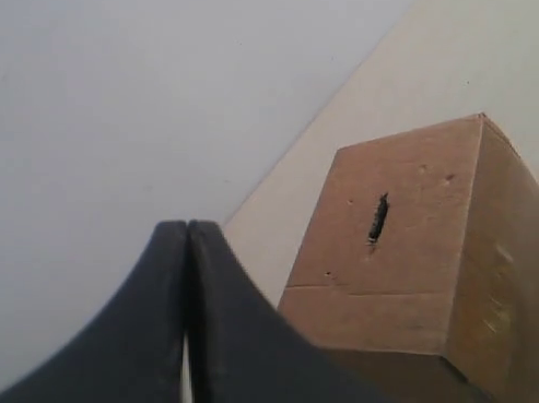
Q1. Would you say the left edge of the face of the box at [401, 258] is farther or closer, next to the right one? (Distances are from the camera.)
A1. Farther.

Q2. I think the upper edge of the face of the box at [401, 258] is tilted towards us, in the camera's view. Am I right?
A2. No.

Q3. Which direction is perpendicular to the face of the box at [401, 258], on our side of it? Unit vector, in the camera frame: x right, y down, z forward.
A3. [-0.59, -0.65, -0.48]

